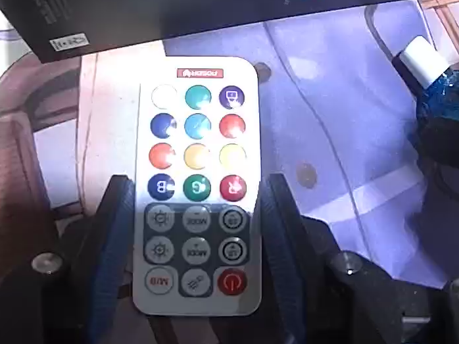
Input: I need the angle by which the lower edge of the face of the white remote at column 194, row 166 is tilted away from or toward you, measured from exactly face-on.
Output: toward by 7 degrees
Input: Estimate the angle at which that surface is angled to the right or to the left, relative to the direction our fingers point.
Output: left by 1 degree
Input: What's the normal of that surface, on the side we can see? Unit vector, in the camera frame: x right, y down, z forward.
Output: (0.08, -0.11, -0.99)
